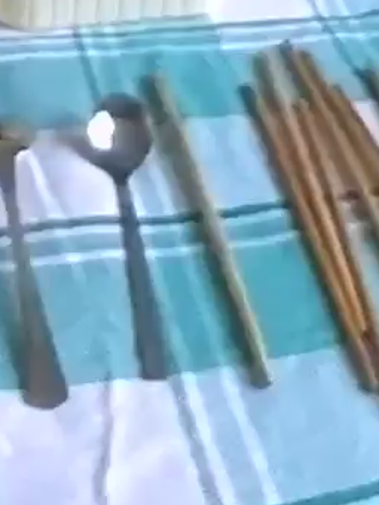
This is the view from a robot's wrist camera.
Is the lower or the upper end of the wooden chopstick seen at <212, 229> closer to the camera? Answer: Lower
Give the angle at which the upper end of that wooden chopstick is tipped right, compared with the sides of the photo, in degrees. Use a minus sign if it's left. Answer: -21
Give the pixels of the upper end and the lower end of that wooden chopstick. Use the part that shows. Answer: <152, 73> and <270, 385>
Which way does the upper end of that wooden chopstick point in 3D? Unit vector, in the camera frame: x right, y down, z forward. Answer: (-0.24, -0.70, 0.68)
